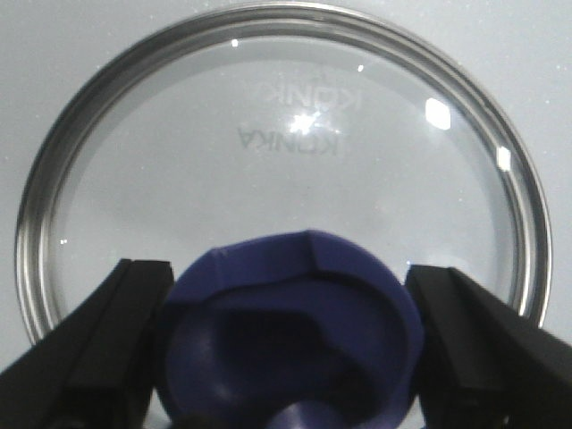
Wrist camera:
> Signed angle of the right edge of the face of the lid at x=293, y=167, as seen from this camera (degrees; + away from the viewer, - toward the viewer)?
0
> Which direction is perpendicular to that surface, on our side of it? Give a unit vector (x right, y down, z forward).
(-0.02, 0.22, -0.98)
